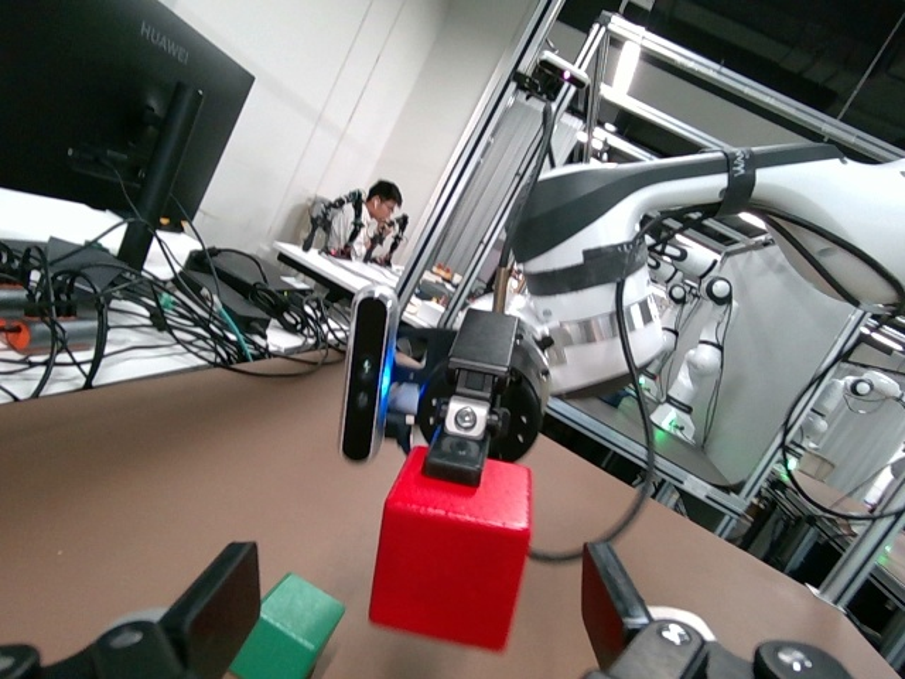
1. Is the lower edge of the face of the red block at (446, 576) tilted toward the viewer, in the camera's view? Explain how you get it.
Normal (right, down, forward): [-0.09, 0.20, -0.98]
Result: nope
